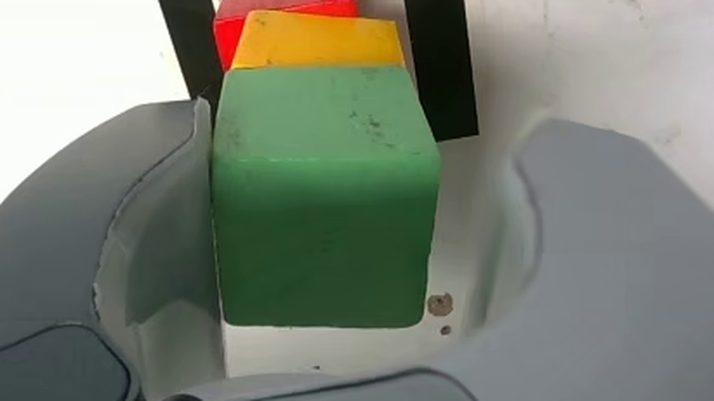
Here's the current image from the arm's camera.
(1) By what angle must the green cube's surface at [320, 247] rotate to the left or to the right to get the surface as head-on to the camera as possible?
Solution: Turn it 3 degrees to the left
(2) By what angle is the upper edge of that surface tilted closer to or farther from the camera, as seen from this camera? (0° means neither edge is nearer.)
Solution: 33 degrees closer to the camera
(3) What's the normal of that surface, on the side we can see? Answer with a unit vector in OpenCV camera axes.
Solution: [0.09, 0.48, -0.87]
